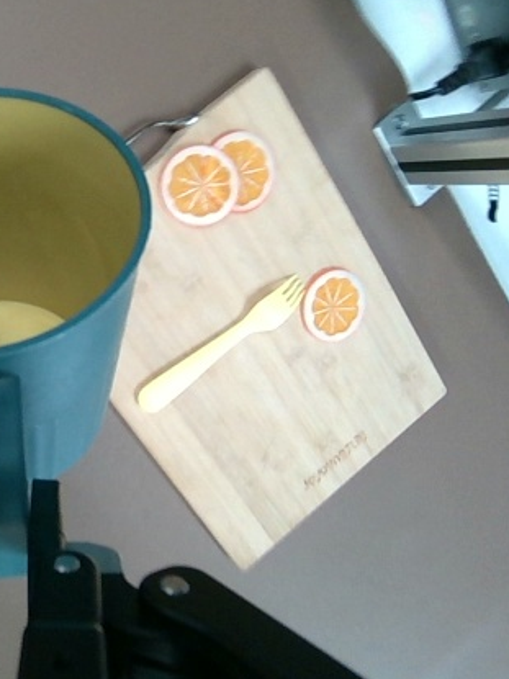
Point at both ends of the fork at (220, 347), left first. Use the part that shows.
(139, 405) and (305, 285)
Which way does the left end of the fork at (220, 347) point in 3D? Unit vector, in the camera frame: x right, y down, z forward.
(-0.76, 0.57, -0.32)
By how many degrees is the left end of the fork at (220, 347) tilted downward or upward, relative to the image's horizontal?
36° downward
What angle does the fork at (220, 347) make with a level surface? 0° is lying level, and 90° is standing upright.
1°
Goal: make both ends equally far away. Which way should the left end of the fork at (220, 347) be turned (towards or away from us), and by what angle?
turn it 16° away from us
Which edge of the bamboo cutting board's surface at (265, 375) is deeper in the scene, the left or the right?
the right edge
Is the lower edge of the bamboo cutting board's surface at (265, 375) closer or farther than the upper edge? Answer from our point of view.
farther
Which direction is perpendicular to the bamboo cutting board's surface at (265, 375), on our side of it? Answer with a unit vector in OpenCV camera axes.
(0.54, 0.23, -0.81)
